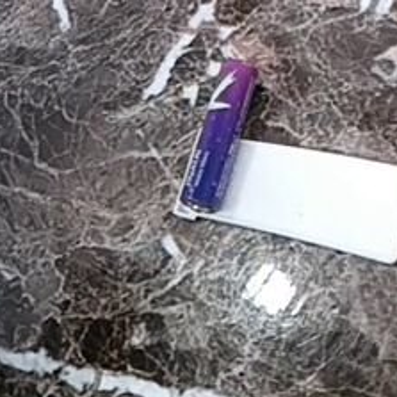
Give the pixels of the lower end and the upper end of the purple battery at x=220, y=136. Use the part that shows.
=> x=196, y=210 and x=243, y=62
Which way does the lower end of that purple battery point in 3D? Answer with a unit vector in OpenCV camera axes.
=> x=-0.33, y=0.93, z=-0.19
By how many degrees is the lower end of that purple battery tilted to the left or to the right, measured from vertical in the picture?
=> 18° left
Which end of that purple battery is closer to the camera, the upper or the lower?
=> lower
